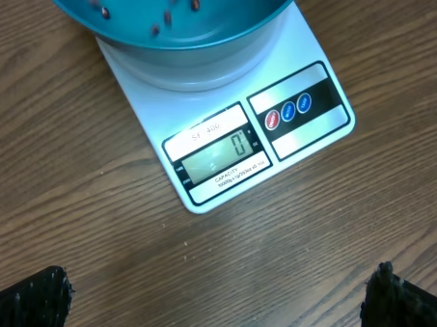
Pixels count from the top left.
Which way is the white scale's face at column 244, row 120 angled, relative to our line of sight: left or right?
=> Right.
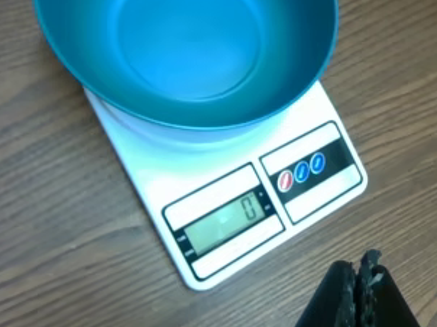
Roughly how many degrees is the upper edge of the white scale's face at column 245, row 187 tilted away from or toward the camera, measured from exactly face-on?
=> 2 degrees away.
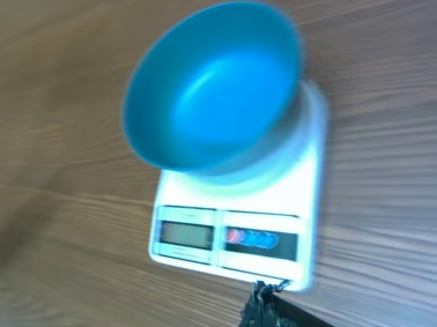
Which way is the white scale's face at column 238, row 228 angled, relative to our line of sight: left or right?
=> Left.
